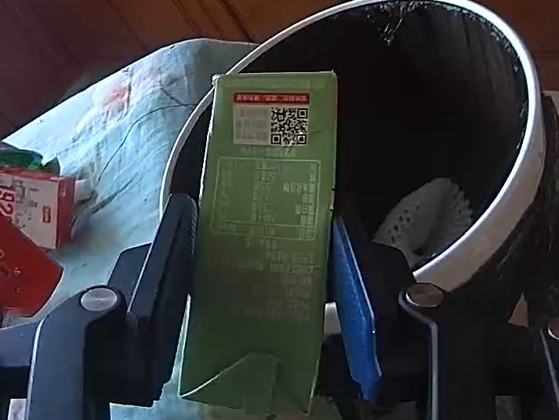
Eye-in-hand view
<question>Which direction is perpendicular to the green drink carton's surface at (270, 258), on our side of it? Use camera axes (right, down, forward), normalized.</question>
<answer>(-0.11, -0.12, -0.99)</answer>
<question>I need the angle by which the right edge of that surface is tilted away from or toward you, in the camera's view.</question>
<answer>7 degrees toward</answer>
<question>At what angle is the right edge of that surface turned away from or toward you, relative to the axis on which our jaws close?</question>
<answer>9 degrees toward</answer>
